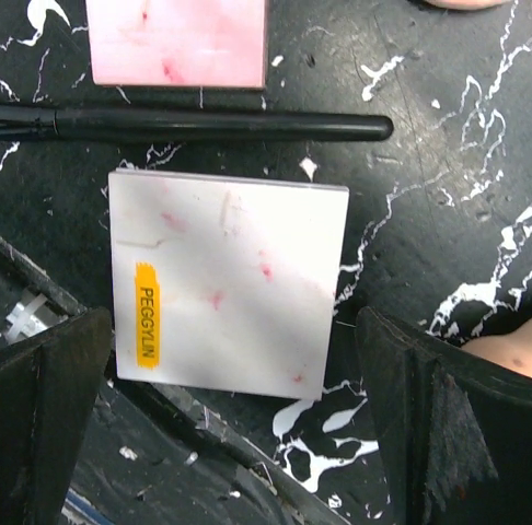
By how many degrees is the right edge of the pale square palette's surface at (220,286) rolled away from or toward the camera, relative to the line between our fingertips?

toward by 6°

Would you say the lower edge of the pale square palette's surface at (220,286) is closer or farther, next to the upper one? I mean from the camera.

farther

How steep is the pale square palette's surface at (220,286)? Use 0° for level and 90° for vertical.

2°

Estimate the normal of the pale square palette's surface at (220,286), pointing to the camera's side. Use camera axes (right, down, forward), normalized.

[-0.06, 0.30, -0.95]

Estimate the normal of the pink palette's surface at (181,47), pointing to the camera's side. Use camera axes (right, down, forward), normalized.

[-0.07, 0.31, -0.95]

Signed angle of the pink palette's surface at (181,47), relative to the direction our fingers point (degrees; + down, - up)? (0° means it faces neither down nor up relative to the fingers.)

-32

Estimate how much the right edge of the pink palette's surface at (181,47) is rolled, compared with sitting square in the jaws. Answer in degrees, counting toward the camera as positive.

7

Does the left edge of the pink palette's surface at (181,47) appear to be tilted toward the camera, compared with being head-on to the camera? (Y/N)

N

